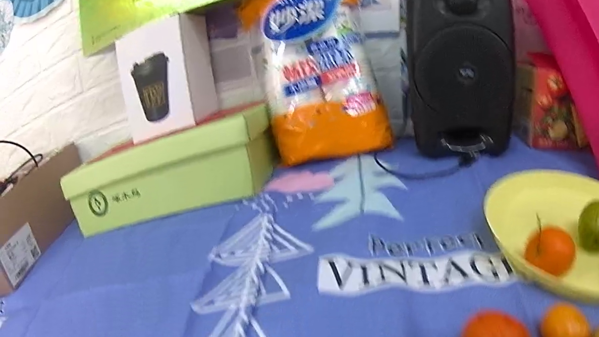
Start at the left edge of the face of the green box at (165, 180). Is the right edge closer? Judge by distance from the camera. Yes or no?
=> yes
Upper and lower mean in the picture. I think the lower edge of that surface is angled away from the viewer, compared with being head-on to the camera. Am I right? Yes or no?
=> yes
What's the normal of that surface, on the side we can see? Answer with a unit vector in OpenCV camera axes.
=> x=-0.12, y=0.30, z=-0.95
